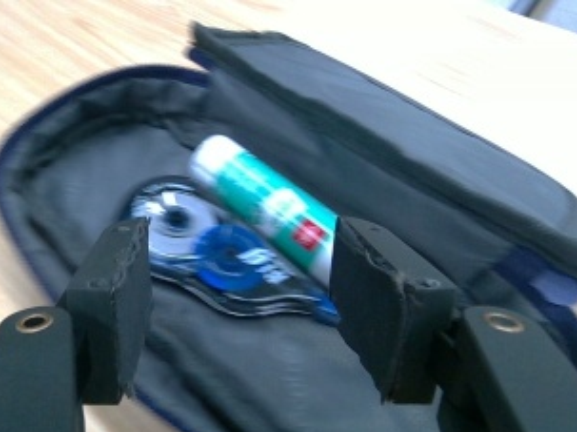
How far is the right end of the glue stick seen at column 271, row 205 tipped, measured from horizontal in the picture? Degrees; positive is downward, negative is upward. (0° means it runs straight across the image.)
39
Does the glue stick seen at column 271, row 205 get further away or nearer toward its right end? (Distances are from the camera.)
Nearer.
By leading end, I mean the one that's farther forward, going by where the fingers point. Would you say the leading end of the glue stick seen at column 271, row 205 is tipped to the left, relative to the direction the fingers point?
Yes.
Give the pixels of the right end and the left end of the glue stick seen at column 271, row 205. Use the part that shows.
column 345, row 265 and column 198, row 146
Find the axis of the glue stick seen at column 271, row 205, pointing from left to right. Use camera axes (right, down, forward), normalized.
[0.74, 0.61, -0.30]
